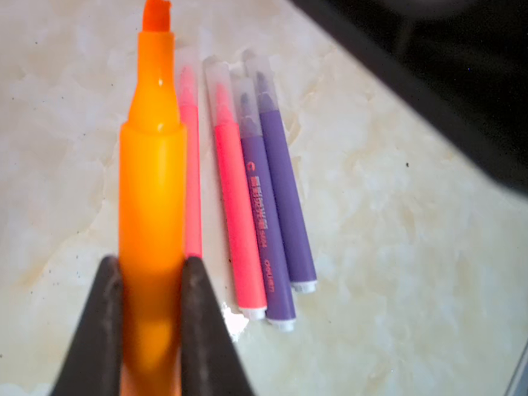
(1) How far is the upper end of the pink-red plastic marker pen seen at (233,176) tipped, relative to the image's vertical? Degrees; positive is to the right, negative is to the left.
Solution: -8
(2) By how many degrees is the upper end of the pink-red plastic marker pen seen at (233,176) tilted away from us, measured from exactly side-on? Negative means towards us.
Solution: 5
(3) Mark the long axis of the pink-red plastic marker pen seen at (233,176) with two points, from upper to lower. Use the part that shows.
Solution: (215,56) and (254,319)
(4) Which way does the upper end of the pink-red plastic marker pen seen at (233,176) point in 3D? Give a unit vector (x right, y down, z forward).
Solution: [-0.14, -0.99, 0.02]
